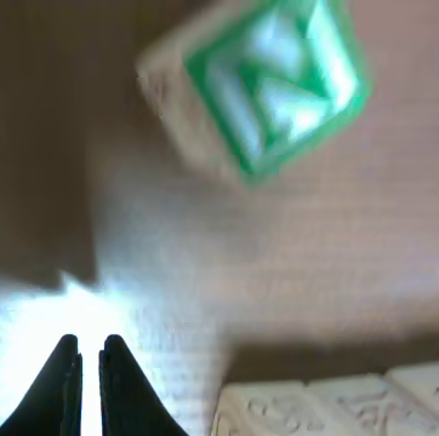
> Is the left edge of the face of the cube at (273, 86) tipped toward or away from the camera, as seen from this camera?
Toward the camera.
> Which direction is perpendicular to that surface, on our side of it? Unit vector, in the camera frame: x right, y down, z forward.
[0.42, 0.32, -0.85]
